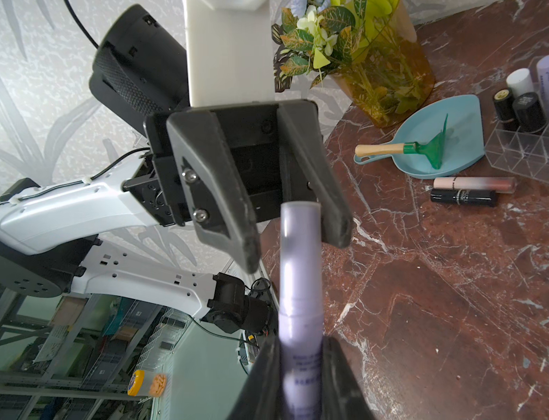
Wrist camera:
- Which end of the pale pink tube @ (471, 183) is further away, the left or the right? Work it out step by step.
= Ends: left (433, 183); right (516, 184)
Axis, right to left (right, down, forward): (-0.50, -0.10, 0.86)
Result: Left.
